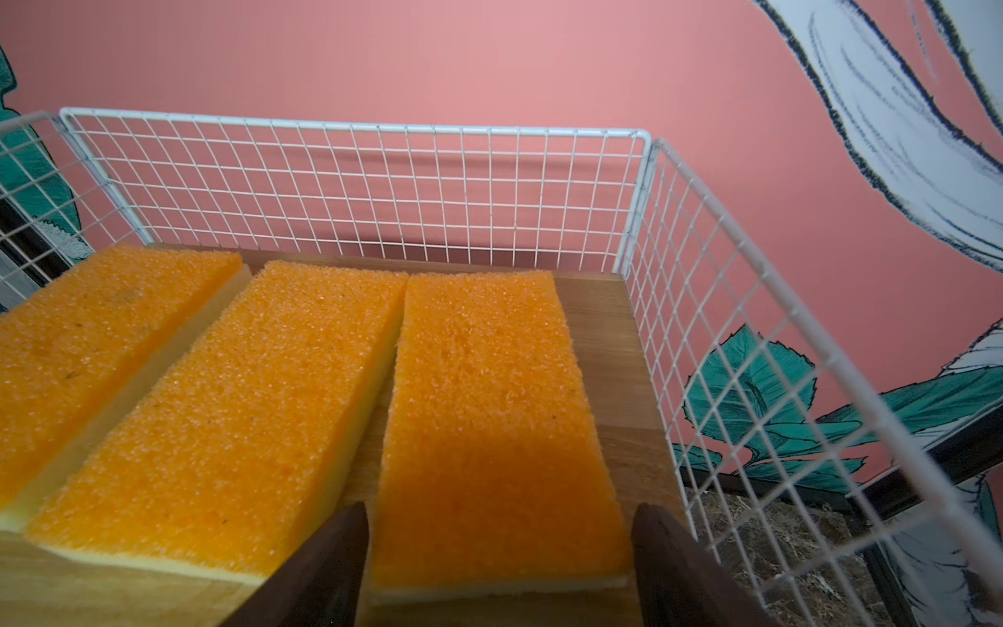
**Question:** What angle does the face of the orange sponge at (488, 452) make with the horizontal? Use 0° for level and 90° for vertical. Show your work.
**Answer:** Normal (right, down, forward): [0.04, -0.71, -0.70]
Up: [0.02, -0.73, -0.69]
Result: 2 degrees

